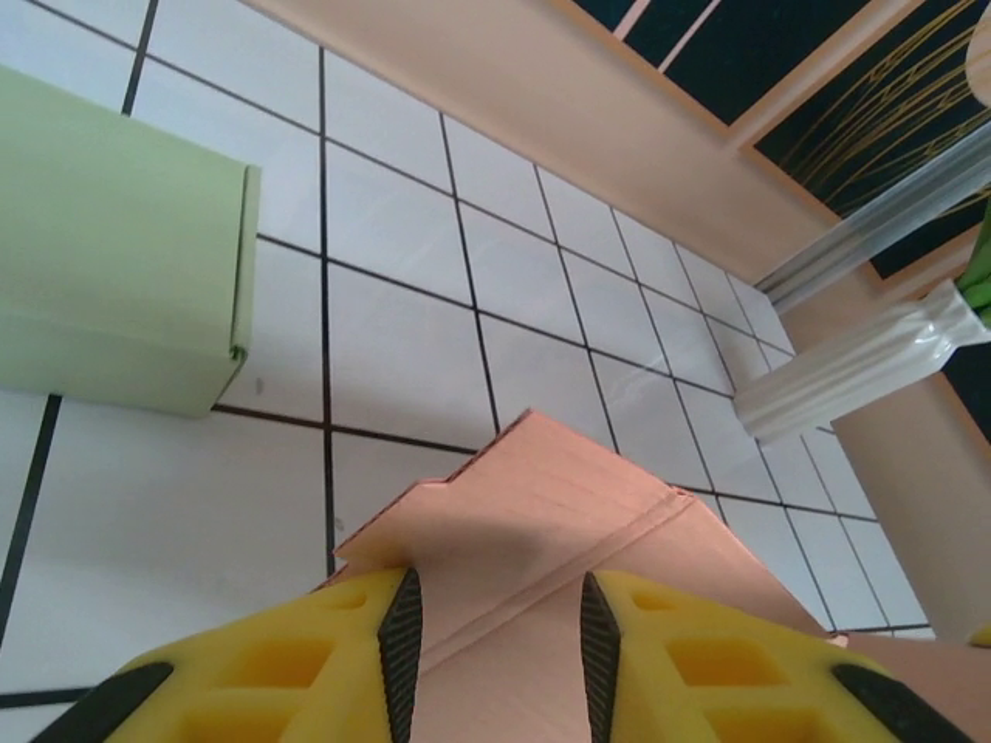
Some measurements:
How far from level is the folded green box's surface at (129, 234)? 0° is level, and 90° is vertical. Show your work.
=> Normal (right, down, forward): x=0.61, y=-0.50, z=-0.62
Up: x=0.61, y=-0.50, z=-0.62
Result: 0°
